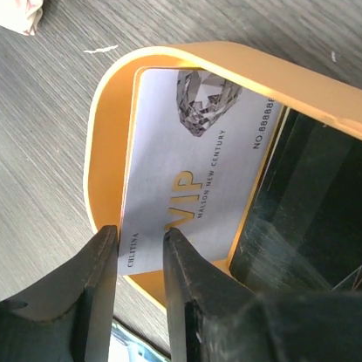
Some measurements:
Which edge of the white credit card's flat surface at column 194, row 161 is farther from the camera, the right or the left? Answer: Right
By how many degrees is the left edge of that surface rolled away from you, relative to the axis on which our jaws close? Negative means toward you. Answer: -27
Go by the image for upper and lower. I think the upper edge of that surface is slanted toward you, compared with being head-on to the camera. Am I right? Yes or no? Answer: Yes
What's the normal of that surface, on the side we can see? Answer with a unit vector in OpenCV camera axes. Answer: (0.52, 0.51, -0.69)
